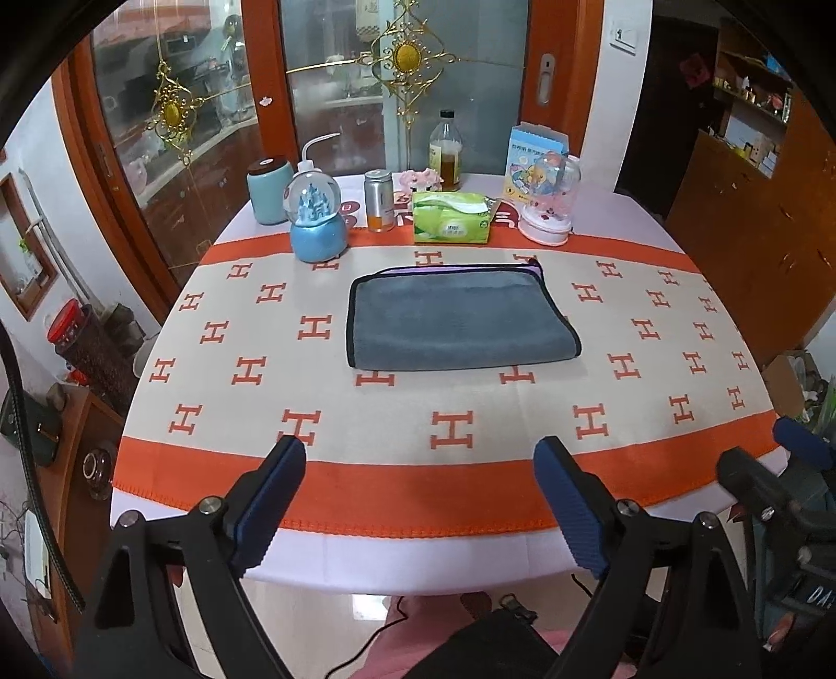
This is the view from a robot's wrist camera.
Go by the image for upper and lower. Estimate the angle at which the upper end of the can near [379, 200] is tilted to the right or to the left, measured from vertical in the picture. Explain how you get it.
Ends: upper [377, 169]; lower [382, 231]
Result: To the left by 5°.
